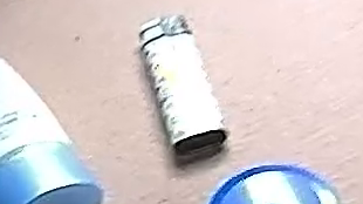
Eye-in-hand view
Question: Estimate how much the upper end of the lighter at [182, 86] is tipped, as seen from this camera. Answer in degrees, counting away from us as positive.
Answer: 48

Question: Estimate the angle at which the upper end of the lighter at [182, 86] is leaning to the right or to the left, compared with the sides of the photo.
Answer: 17 deg left.

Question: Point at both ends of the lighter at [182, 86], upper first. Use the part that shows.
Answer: [159, 16] and [203, 157]

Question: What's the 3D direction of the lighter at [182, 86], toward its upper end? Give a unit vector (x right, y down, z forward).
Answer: [-0.19, -0.67, 0.72]

